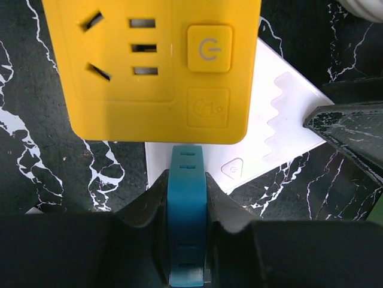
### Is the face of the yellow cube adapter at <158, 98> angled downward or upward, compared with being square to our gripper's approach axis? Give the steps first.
Normal (right, down, forward): x=-0.03, y=0.43, z=-0.90
Fingers: x=0.01, y=-0.76, z=0.66
Result: up

